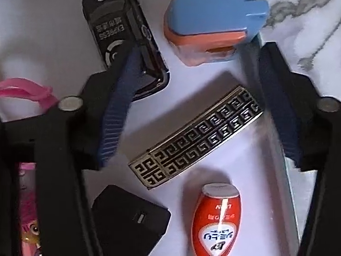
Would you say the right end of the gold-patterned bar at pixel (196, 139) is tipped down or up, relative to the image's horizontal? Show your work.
Ends: right (253, 95); left (137, 178)
Result: up
